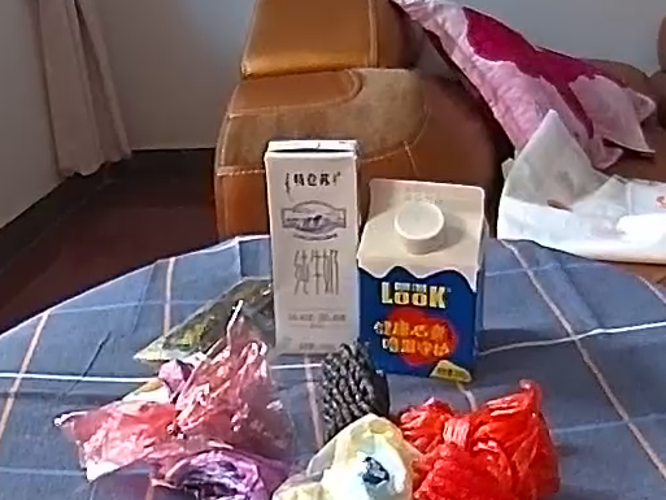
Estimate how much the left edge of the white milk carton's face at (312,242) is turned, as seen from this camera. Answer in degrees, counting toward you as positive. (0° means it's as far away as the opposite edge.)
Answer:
-5
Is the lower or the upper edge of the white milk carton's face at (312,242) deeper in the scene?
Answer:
the lower edge
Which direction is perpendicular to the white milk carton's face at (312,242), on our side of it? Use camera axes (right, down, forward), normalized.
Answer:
[-0.06, 0.36, -0.93]
